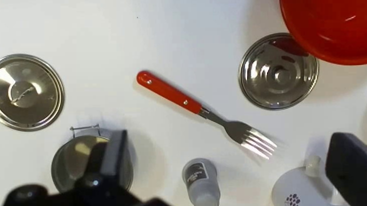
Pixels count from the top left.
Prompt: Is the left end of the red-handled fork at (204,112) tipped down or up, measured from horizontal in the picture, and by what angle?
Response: 30 degrees up.

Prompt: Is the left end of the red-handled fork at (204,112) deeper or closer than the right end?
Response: Closer.

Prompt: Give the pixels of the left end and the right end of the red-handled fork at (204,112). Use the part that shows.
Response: (138,73) and (273,152)

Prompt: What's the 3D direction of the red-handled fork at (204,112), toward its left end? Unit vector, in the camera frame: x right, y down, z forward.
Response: x=-0.83, y=-0.49, z=-0.26

